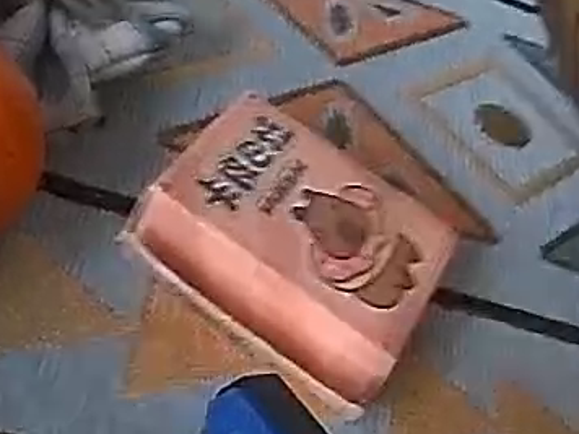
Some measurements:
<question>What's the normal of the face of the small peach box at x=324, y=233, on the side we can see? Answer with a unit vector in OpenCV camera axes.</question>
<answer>[0.40, -0.60, -0.69]</answer>
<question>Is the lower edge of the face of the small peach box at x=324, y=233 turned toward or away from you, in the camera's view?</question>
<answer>Toward.</answer>
